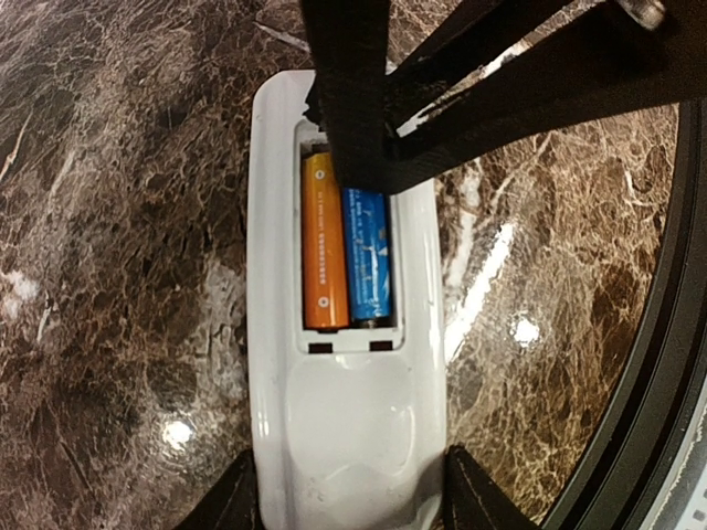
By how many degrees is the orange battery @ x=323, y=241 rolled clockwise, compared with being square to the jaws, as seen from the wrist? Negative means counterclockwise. -2
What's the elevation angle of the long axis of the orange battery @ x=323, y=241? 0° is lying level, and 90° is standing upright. 0°
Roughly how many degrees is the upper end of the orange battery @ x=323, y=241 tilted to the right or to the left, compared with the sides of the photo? Left by 2°
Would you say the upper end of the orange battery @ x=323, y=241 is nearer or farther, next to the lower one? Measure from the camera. Farther
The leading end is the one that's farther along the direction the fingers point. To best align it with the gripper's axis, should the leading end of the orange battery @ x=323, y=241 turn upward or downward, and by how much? Turn it down by 58°
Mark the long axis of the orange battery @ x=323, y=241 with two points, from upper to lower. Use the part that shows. x=320, y=153 and x=326, y=329
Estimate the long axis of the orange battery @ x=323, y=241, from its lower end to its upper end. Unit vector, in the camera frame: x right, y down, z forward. x=-0.05, y=-0.99, z=0.15
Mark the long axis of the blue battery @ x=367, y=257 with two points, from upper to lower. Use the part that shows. x=362, y=187 and x=371, y=326
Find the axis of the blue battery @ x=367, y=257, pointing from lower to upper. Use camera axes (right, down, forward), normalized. x=-0.06, y=-0.99, z=0.11
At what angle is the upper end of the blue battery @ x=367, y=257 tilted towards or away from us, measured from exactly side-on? Away by 7°
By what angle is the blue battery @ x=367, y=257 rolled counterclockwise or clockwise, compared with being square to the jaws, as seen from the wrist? CCW by 3°
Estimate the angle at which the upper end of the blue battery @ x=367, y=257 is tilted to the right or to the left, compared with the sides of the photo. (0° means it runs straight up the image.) Left by 4°
